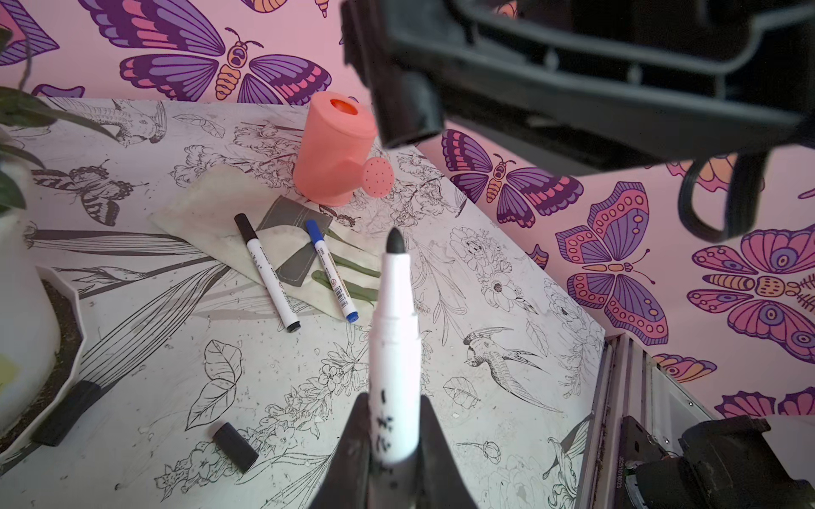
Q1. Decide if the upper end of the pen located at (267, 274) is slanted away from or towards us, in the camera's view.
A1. away

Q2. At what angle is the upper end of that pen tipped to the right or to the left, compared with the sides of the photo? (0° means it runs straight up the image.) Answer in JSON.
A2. {"direction": "left", "degrees": 25}

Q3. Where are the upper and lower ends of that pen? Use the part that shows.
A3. (239, 213) and (294, 331)

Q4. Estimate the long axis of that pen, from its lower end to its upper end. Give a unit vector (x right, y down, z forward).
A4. [-0.55, -0.81, 0.23]

